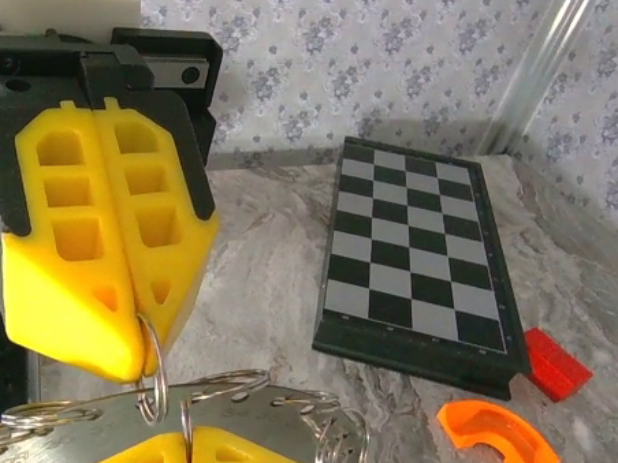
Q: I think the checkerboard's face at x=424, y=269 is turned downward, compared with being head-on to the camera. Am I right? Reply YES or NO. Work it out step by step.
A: Normal (right, down, forward): x=0.21, y=-0.77, z=-0.60
Result: NO
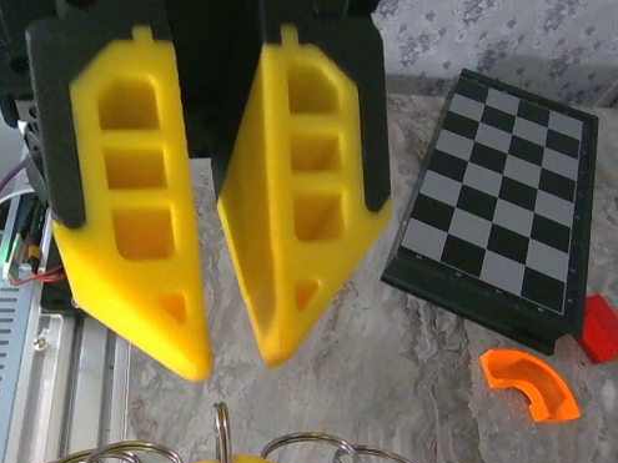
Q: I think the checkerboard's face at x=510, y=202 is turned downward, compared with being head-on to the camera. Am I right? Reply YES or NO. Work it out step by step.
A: Normal (right, down, forward): x=0.24, y=-0.63, z=-0.74
Result: NO
